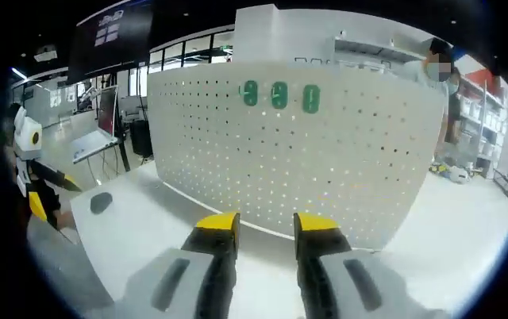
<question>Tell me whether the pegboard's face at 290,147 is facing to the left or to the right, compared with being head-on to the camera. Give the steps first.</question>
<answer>Normal (right, down, forward): x=-0.43, y=0.38, z=-0.82
Result: to the left</answer>
